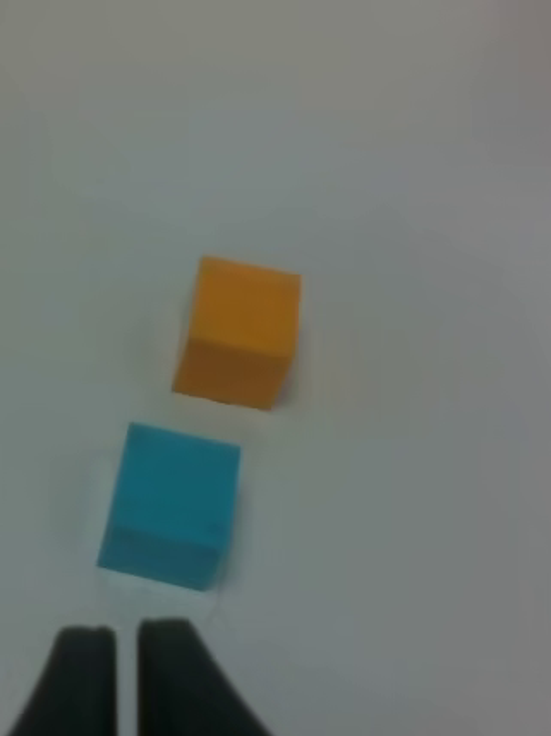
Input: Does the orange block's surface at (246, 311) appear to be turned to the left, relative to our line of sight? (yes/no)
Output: No.
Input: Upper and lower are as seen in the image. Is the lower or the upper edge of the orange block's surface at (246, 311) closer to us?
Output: Lower.
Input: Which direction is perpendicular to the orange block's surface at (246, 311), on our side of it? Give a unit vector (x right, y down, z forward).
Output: [0.31, -0.52, -0.80]
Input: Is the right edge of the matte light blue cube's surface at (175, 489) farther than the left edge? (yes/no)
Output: Yes.
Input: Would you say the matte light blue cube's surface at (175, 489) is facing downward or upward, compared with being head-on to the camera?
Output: Up.
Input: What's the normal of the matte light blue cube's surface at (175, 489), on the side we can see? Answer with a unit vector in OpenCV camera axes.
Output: [0.27, -0.48, -0.83]
